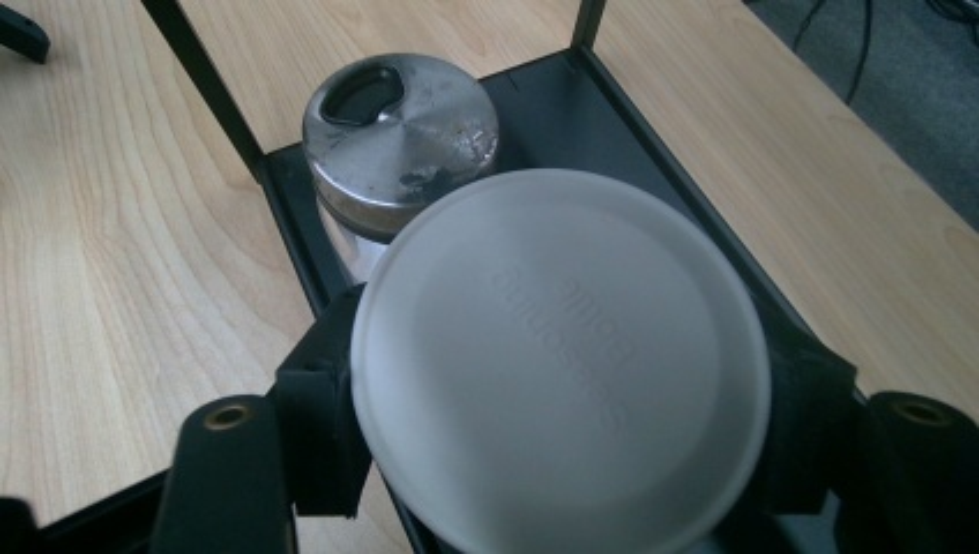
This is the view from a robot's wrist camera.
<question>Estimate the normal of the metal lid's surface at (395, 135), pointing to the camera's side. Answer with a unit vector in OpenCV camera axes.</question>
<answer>(0.07, -0.39, -0.92)</answer>
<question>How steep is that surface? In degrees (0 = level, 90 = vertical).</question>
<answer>2°</answer>
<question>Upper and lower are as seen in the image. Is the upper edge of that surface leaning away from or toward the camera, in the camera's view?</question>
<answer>Away</answer>
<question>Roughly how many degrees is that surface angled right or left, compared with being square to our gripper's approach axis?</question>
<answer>Right by 5°</answer>
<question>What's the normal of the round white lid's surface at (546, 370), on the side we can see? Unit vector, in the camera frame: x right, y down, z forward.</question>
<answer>(0.01, -0.40, -0.92)</answer>
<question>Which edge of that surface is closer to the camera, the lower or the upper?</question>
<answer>Lower</answer>
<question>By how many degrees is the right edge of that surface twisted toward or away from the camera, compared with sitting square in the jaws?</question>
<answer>0°</answer>
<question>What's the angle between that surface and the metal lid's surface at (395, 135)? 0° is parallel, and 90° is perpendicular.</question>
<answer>4°</answer>
